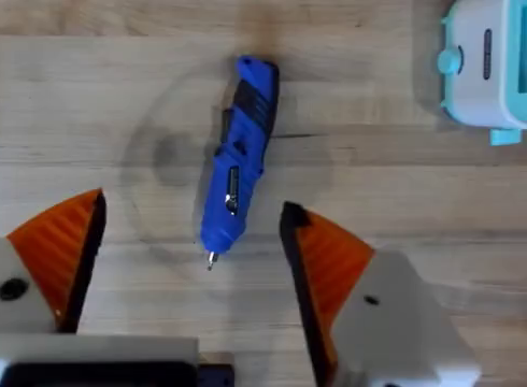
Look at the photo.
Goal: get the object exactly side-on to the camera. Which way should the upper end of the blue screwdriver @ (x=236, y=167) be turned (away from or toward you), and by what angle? turn it 2° away from me
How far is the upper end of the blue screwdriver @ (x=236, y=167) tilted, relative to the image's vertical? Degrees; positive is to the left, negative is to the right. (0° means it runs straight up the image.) -16
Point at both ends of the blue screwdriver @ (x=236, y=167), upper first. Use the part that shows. (x=266, y=59) and (x=208, y=269)
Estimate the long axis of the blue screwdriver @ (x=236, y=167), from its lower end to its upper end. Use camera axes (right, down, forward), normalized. x=0.27, y=-0.96, z=-0.08
